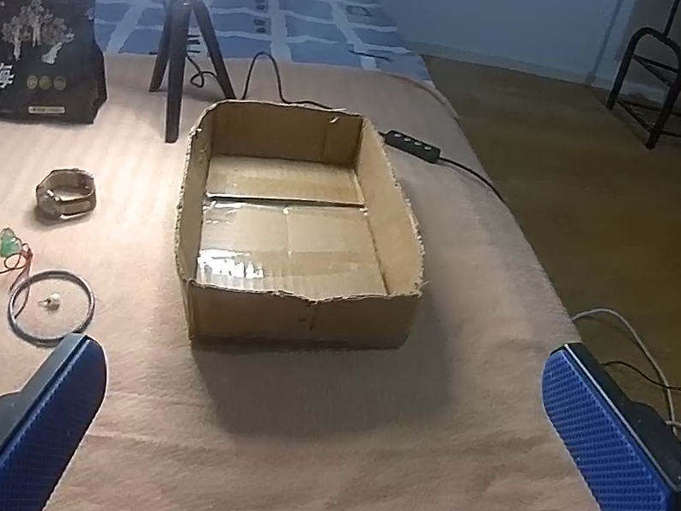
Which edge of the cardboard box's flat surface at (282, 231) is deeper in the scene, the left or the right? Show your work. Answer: Normal (right, down, forward): (0.18, -0.74, -0.65)
Result: Right
